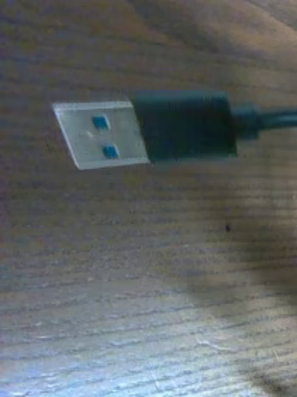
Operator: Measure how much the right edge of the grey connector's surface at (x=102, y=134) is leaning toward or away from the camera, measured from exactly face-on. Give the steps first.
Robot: Normal (right, down, forward): (0.09, -0.02, -1.00)
Result: 2° away from the camera
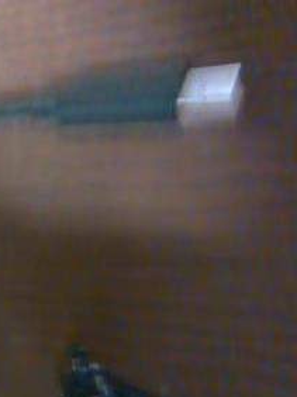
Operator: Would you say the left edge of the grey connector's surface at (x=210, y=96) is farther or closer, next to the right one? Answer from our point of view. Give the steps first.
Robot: Normal (right, down, forward): (0.12, -0.17, -0.98)
Result: closer
